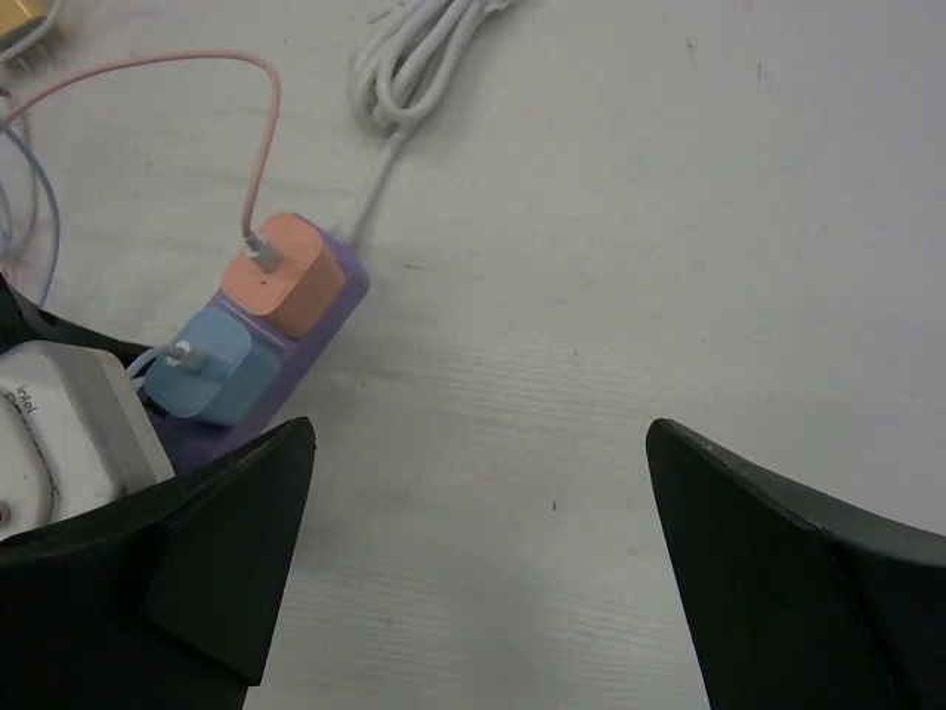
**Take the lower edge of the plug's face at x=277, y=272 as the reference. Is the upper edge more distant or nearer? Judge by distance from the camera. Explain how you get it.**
Normal (right, down, forward): (-0.02, -0.12, -0.99)
Result: More distant

